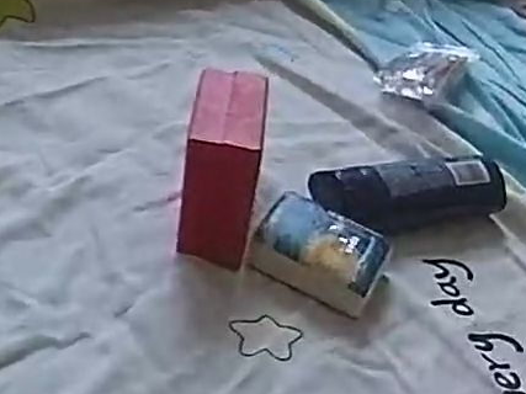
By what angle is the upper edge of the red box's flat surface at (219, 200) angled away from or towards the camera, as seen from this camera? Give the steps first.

Normal (right, down, forward): [-0.07, 0.57, -0.82]
Result: 36° towards

